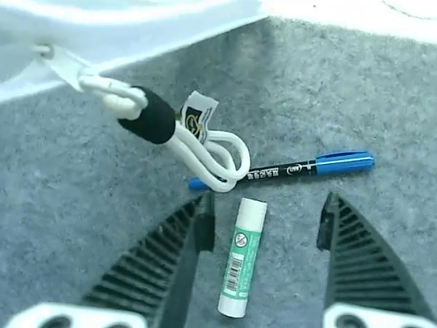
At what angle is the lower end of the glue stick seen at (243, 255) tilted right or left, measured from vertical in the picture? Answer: 12° left
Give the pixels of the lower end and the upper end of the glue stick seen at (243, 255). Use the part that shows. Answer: (229, 317) and (255, 199)
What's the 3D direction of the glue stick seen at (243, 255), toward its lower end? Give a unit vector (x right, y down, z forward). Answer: (-0.23, 0.97, -0.06)
